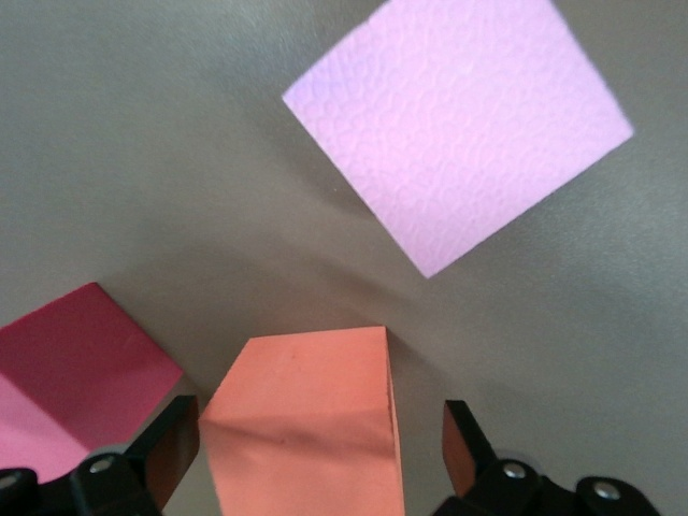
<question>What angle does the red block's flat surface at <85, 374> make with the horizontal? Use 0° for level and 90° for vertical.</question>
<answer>88 degrees</answer>
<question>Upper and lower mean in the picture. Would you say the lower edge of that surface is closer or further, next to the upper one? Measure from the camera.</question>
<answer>Closer</answer>
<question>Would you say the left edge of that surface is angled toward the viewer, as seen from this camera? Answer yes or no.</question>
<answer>Yes</answer>
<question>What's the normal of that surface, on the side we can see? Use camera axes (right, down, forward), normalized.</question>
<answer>(0.75, -0.60, -0.28)</answer>
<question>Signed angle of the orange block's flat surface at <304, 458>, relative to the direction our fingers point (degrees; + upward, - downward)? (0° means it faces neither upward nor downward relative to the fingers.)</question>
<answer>-9</answer>
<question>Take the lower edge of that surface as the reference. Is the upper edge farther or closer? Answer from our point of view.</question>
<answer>Closer</answer>
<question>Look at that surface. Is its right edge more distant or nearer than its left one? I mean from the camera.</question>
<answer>Nearer</answer>
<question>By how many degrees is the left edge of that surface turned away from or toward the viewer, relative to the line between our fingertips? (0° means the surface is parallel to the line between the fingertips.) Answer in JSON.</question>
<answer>{"direction": "away", "degrees": 5}</answer>
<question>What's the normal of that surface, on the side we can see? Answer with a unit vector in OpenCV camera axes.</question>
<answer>(-0.09, 0.24, -0.97)</answer>
